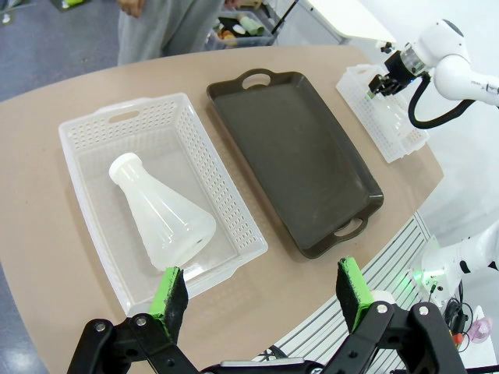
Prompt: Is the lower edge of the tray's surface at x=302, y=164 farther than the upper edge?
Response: No.

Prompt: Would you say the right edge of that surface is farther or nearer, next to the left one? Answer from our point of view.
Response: Farther.

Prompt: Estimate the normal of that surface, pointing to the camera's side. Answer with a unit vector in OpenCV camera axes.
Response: (0.37, -0.39, -0.84)

